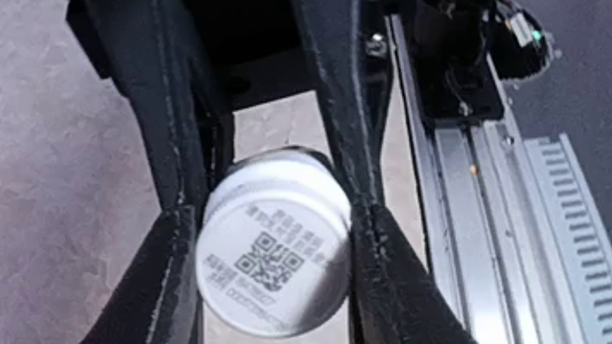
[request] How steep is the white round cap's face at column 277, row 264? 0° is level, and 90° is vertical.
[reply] 54°
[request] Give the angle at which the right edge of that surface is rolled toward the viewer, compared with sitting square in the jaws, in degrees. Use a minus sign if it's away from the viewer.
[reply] 2
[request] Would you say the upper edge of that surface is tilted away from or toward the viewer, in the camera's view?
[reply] toward the viewer
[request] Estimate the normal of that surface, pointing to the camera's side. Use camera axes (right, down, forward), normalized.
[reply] (0.02, 0.22, -0.97)
